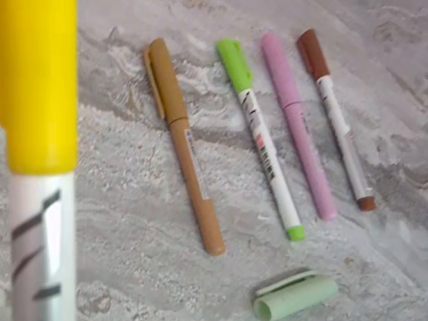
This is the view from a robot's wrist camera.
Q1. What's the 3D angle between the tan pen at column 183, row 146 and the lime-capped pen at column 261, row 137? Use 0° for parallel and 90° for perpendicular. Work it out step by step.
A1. Ends: lower column 216, row 256; upper column 151, row 40
Axis, upper to lower (right, down, forward): [0.30, 0.92, -0.25]
Other ends: upper column 226, row 38; lower column 297, row 241
Other axis, lower to upper: [-0.28, -0.92, 0.27]
Result: 1°

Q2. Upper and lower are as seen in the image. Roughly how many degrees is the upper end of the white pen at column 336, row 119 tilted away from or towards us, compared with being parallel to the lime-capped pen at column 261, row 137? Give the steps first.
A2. Ends: upper column 305, row 30; lower column 369, row 210
Axis, lower to upper (right, down, forward): [-0.21, -0.91, 0.36]
Other ends: upper column 226, row 38; lower column 297, row 241
Other axis, lower to upper: [-0.28, -0.92, 0.27]
Result: away from us by 6°

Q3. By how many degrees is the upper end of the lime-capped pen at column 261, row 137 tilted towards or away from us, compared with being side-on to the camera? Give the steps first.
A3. Ends: upper column 226, row 38; lower column 297, row 241
Axis, lower to upper (right, down, forward): [-0.28, -0.92, 0.27]
Result: away from us by 17°

